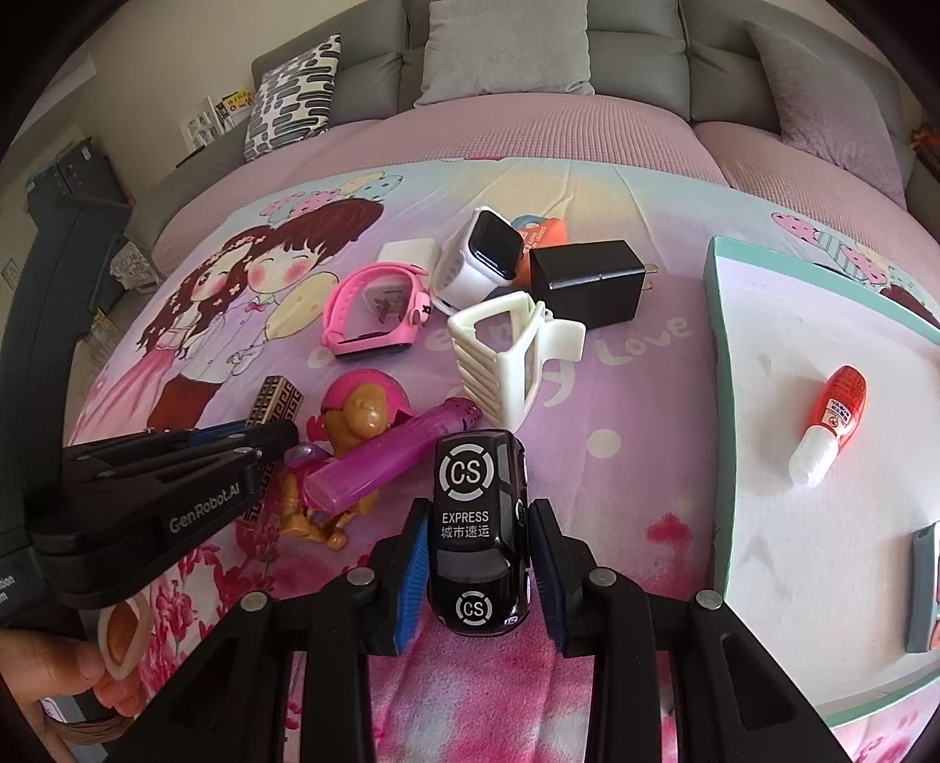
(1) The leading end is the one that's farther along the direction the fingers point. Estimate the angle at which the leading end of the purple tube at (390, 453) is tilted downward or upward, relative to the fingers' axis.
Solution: Up by 12°.
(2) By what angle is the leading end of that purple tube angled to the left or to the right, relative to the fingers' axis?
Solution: Right by 34°.
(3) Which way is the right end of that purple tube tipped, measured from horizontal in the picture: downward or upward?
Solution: Up.
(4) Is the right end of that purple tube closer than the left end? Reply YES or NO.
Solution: NO
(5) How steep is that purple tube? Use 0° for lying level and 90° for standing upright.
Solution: 33°.
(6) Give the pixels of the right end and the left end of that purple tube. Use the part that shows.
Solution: (474, 400) and (306, 507)
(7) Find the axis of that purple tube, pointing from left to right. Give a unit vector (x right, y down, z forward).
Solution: [0.56, -0.31, 0.77]
